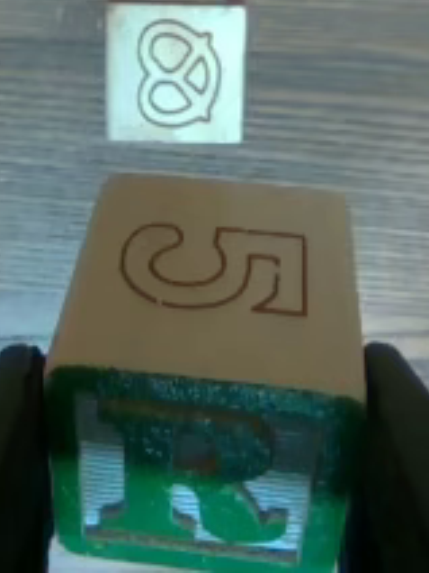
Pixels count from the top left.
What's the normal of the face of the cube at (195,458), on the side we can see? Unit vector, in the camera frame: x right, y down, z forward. (-0.07, 0.55, -0.83)
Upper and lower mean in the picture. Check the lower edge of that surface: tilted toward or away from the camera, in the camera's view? Away
